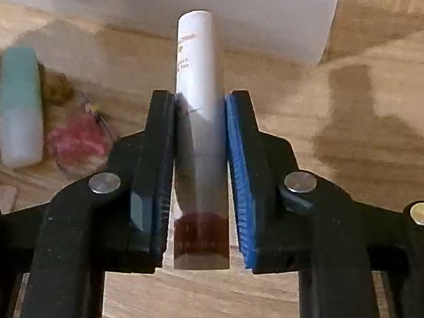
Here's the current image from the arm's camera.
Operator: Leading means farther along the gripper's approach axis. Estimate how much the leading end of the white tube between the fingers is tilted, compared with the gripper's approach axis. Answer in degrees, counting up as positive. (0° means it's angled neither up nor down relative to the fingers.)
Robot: 30
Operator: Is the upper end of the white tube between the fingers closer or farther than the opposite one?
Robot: farther
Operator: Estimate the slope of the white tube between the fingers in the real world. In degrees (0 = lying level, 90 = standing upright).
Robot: 0°
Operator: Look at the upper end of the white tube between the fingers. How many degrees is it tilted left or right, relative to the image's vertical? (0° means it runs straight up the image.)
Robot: 2° left
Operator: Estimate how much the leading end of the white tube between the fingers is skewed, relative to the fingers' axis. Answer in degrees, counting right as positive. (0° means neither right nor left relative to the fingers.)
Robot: -1
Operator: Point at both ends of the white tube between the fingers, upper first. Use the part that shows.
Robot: <197, 10> and <205, 269>
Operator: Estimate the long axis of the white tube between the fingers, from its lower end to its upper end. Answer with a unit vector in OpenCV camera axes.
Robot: [-0.04, -0.92, 0.40]
